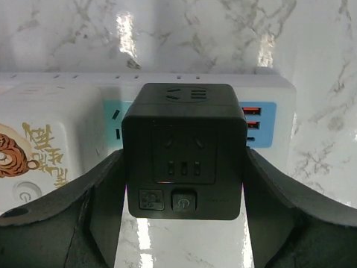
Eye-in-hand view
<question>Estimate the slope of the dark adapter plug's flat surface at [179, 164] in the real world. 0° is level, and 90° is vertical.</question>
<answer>3 degrees</answer>
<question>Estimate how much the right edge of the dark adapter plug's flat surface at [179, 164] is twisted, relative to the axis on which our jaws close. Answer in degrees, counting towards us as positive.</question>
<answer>2</answer>
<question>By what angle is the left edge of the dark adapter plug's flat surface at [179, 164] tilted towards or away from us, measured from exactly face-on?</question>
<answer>away by 4 degrees</answer>
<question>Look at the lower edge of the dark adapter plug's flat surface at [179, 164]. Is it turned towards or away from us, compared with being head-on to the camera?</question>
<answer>away</answer>
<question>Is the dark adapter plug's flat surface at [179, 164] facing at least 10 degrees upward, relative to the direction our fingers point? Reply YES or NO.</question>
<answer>YES</answer>
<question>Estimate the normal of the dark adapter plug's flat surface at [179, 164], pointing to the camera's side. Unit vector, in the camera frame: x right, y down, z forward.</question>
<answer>x=-0.06, y=0.39, z=-0.92</answer>
